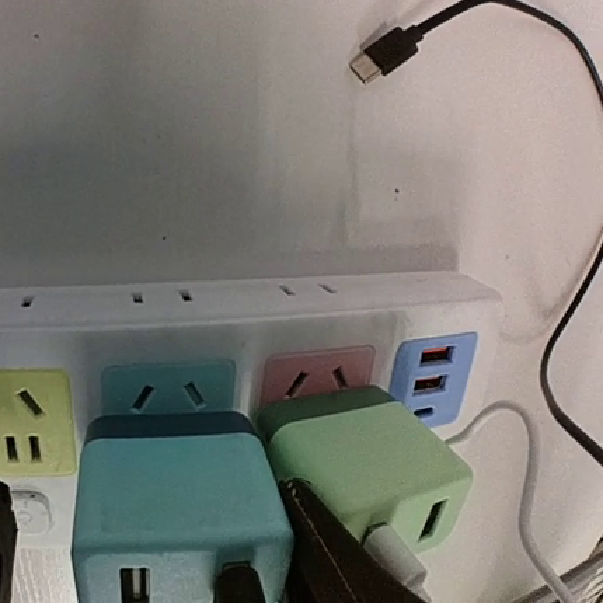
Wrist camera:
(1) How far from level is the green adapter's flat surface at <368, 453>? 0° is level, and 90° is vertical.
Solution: 87 degrees.
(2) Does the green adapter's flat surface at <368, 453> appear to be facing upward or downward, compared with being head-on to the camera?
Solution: Upward.
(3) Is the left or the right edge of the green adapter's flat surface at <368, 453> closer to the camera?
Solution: The left edge.
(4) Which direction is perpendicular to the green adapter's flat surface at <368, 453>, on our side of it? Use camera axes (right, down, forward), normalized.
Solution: (0.11, -0.93, -0.35)
